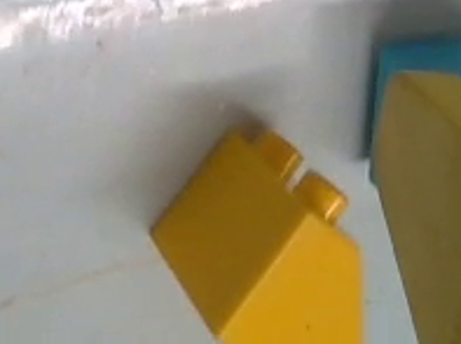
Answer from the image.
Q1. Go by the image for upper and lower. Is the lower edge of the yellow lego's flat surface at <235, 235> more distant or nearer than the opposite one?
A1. Nearer.

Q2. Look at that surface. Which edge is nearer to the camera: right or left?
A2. Right.

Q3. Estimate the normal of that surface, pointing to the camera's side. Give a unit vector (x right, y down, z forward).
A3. [-0.64, -0.39, -0.67]

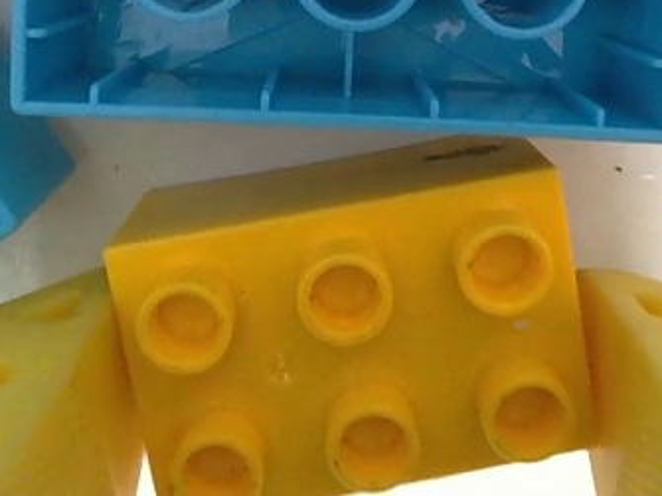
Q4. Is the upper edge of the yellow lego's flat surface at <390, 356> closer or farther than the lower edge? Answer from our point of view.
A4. Closer.

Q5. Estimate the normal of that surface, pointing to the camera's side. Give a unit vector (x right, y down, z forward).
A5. [0.01, 0.35, -0.94]

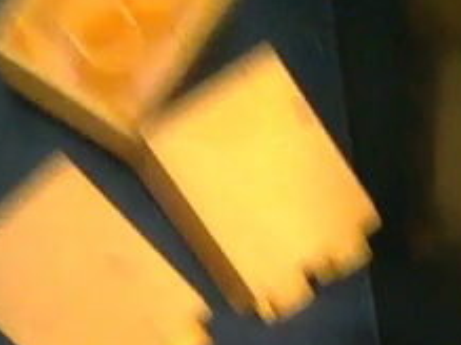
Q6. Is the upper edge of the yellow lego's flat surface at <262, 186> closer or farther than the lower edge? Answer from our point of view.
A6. Farther.

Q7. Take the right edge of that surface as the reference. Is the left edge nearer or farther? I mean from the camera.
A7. Nearer.

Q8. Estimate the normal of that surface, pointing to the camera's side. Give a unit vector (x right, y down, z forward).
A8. [0.13, -0.23, -0.96]

